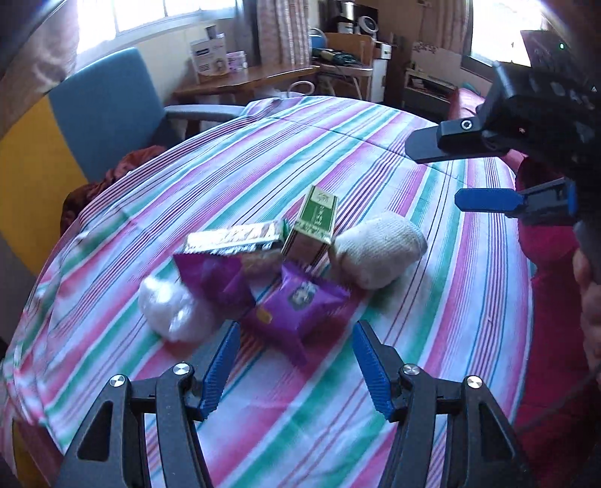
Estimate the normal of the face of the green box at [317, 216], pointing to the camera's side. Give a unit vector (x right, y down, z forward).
[0.35, -0.63, -0.69]
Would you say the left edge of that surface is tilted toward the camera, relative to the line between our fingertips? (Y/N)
Y
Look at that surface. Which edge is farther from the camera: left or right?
right
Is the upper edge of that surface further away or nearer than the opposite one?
further away
